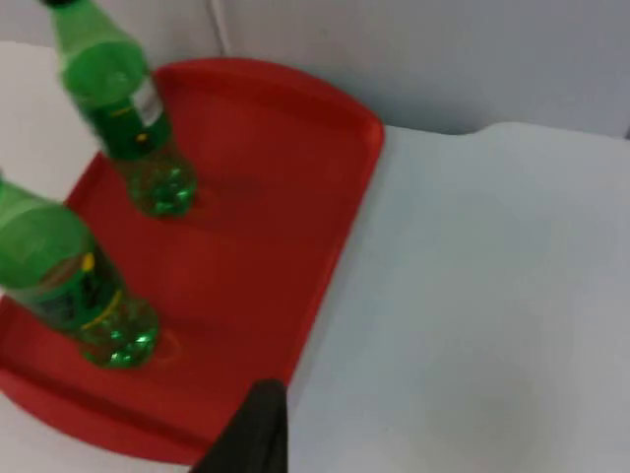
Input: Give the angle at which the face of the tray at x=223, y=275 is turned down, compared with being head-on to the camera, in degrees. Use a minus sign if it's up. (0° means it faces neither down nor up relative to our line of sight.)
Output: -27
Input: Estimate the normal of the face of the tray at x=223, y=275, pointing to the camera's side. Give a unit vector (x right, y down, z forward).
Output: [-0.06, -0.51, -0.86]
